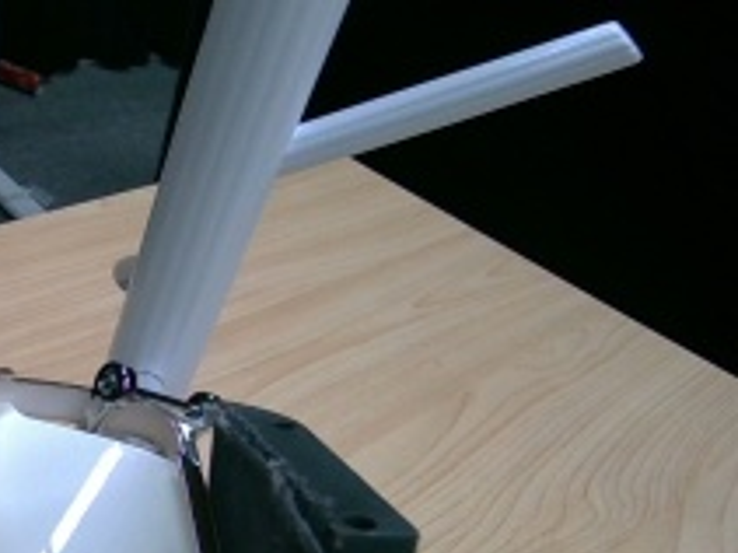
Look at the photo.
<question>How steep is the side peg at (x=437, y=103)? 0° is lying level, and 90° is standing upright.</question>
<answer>36 deg.</answer>
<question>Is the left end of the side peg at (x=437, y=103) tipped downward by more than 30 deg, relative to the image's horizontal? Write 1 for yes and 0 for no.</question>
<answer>0</answer>
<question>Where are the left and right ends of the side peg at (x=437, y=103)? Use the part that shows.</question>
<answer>(x=278, y=155) and (x=639, y=35)</answer>
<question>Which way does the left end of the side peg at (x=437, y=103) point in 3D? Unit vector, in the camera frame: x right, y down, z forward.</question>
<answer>[-0.97, 0.21, 0.12]</answer>
